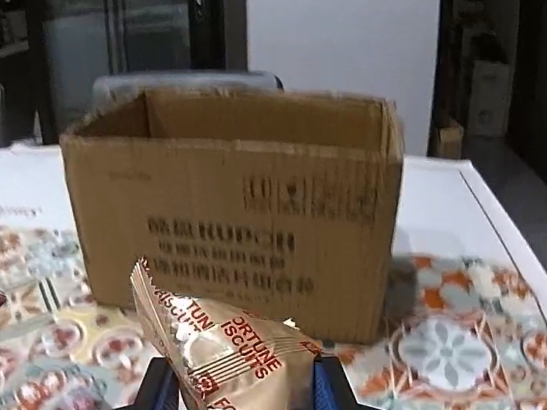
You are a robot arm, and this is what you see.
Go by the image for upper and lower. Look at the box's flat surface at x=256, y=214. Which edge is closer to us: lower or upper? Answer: the upper edge
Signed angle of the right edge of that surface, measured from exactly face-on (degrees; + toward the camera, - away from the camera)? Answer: 15
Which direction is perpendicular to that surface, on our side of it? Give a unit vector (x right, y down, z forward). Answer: (-0.20, 0.46, -0.86)
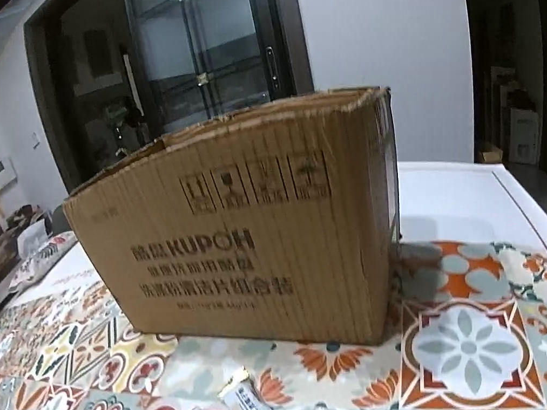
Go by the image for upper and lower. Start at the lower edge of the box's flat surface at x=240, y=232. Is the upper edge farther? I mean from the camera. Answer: no
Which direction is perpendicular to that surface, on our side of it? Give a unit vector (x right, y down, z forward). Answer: (-0.37, 0.45, -0.82)
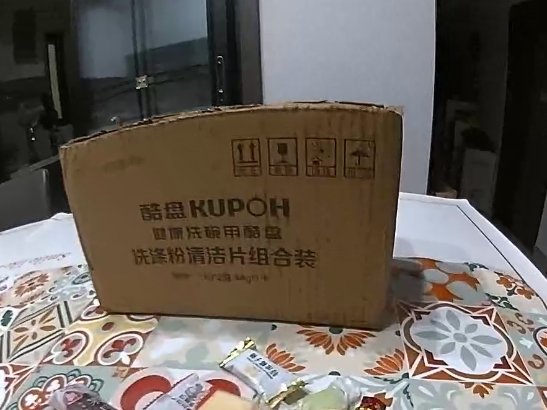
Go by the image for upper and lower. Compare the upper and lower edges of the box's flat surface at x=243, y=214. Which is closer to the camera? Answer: the upper edge
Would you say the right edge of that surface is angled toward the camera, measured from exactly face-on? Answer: yes
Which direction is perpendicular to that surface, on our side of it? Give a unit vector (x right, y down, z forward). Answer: (-0.23, 0.32, -0.92)
